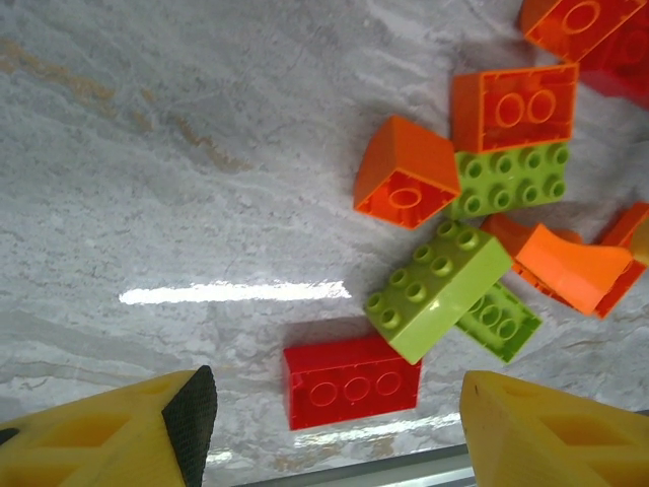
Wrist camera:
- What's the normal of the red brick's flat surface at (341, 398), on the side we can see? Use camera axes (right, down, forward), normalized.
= (0.26, 0.24, -0.93)
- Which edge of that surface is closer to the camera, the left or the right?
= left
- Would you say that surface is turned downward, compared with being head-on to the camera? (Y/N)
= Y
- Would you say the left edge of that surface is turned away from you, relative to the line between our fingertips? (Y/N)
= N
